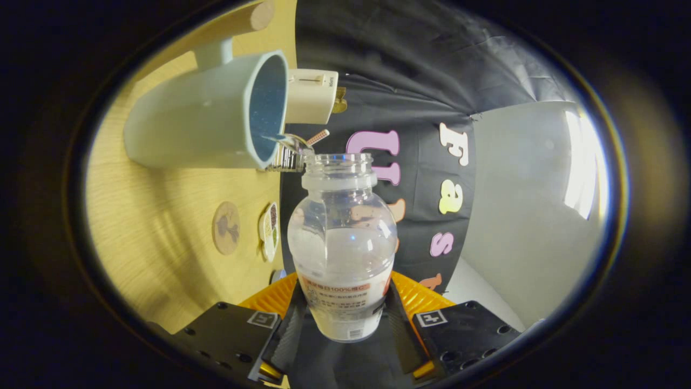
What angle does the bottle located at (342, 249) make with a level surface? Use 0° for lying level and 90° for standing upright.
5 deg
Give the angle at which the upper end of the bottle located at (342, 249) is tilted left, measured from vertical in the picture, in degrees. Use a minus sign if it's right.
4
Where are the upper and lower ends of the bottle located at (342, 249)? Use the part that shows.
(337, 153) and (350, 342)
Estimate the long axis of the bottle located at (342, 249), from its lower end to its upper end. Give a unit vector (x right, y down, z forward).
(-0.04, -1.00, -0.02)
